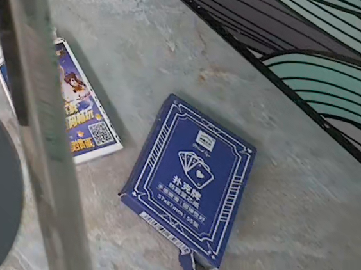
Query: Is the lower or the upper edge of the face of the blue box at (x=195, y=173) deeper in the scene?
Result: the upper edge
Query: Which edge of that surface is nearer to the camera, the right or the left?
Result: the left edge
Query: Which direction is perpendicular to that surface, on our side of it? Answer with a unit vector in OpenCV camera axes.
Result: x=0.31, y=-0.37, z=-0.87
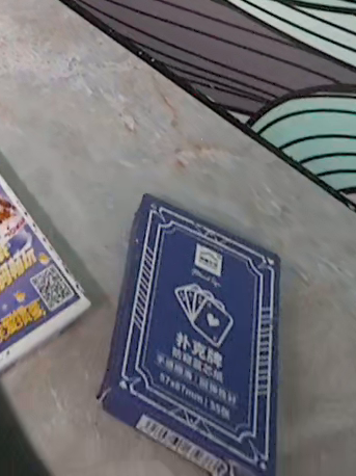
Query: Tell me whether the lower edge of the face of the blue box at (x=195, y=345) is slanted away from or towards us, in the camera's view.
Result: towards us
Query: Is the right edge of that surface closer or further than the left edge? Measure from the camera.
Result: further
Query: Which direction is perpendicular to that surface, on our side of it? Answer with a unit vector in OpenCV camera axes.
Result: x=0.37, y=-0.47, z=-0.80
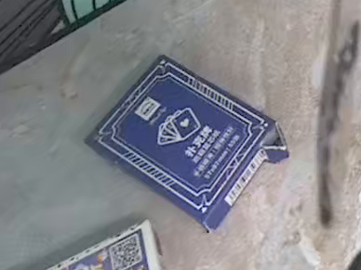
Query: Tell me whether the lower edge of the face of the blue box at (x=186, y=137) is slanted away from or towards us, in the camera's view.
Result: towards us
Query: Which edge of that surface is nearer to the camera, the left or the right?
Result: the right edge
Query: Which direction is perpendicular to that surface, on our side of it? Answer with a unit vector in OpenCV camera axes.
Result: x=-0.35, y=-0.38, z=-0.86
